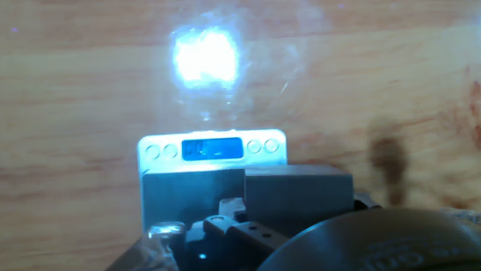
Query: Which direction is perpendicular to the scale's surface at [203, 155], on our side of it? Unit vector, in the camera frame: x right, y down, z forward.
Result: (0.05, -0.05, -1.00)
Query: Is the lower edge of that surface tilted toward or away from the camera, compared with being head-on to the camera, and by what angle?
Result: 0°
